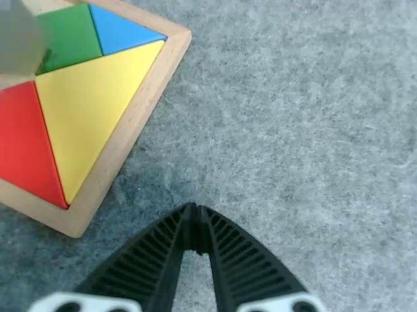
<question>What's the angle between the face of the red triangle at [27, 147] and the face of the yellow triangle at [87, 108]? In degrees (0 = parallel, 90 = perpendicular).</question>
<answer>1 deg.</answer>
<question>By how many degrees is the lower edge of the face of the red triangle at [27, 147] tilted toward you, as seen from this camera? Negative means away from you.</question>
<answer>18</answer>
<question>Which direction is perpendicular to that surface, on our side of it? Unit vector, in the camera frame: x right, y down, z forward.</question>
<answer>x=0.01, y=-0.24, z=-0.97</answer>
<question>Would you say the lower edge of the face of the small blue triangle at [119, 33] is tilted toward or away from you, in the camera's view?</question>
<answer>Toward.</answer>
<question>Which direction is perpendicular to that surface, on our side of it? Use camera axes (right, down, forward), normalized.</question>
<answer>x=0.03, y=-0.27, z=-0.96</answer>
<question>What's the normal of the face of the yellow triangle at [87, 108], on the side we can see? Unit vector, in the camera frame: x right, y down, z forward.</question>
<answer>x=0.03, y=-0.24, z=-0.97</answer>
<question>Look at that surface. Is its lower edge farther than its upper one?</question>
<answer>No.</answer>
